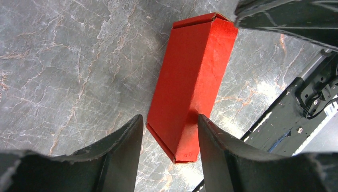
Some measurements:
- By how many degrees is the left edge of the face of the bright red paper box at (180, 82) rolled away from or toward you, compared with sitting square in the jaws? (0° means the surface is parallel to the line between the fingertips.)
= 60° away
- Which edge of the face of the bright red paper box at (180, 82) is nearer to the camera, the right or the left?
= right
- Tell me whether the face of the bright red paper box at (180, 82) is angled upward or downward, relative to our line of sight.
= up
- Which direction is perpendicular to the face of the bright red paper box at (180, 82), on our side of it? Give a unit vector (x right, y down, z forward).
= x=-0.87, y=-0.16, z=-0.46
